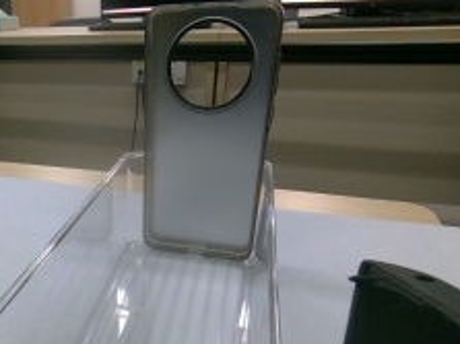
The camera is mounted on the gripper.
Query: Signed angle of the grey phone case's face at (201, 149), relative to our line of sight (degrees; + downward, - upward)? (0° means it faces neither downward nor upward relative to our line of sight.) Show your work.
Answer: Normal (right, down, forward): (-0.07, 0.33, -0.94)
Result: 17
